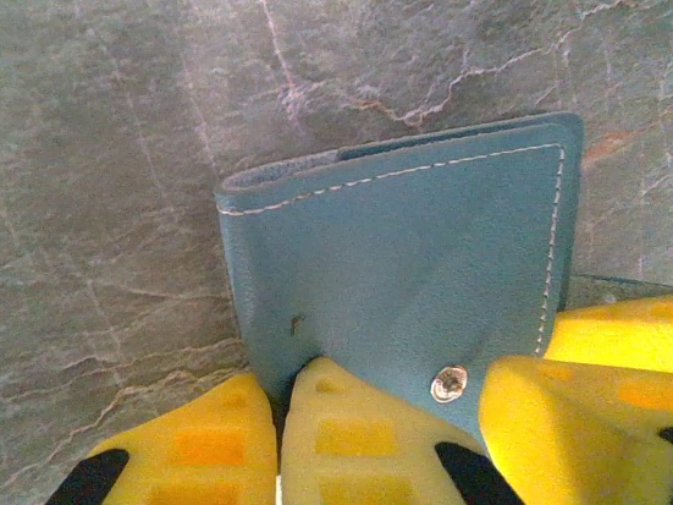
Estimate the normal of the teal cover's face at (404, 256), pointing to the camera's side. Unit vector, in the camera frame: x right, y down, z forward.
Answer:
x=0.48, y=0.34, z=-0.81
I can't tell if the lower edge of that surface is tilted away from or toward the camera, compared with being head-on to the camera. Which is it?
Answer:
away
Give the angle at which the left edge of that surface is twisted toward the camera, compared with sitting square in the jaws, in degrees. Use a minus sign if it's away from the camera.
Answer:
23
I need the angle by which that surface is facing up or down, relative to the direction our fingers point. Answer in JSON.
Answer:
{"direction": "up", "degrees": 8}
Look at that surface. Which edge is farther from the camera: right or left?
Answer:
the right edge
